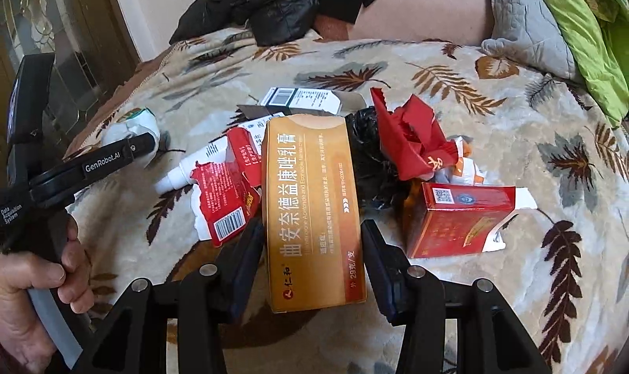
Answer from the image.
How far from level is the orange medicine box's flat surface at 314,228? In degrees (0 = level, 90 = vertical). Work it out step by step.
Normal (right, down, forward): x=0.20, y=-0.33, z=-0.92
Up: x=-0.12, y=-0.62, z=-0.77
Result: 26°.
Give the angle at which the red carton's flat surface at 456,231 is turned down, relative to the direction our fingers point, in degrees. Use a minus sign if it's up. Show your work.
Normal (right, down, forward): x=-0.10, y=0.70, z=-0.70
Fingers: x=-0.02, y=-0.36, z=0.93
Result: 24
